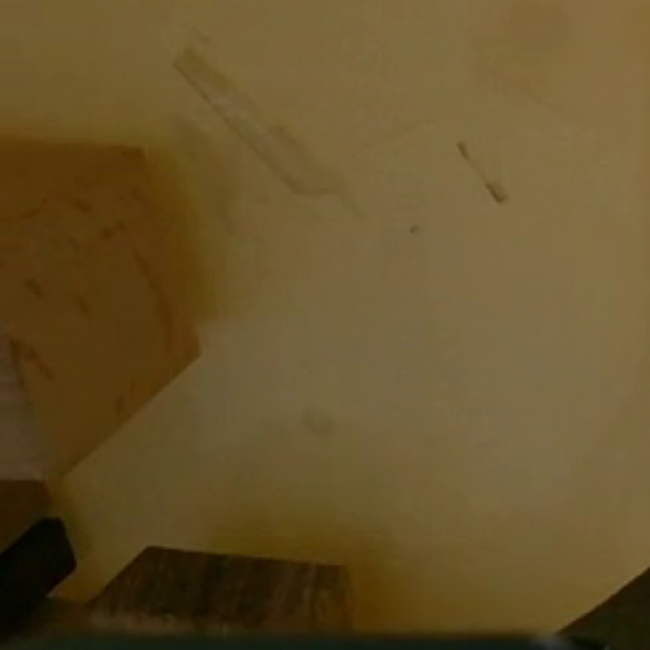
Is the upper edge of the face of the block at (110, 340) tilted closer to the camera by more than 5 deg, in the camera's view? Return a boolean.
True
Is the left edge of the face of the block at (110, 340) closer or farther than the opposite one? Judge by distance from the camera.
Closer.
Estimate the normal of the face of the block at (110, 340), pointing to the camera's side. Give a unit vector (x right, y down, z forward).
[0.65, 0.21, -0.73]
